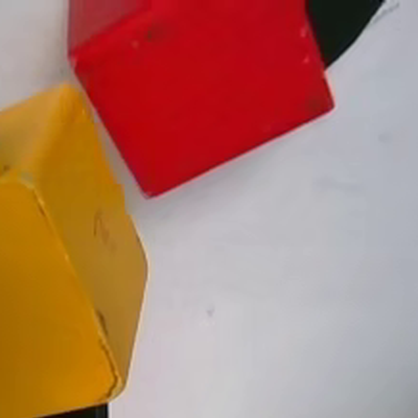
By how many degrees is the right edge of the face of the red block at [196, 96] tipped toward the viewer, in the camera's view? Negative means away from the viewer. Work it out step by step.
Normal (right, down, forward): x=0.05, y=0.60, z=-0.80
Result: -3

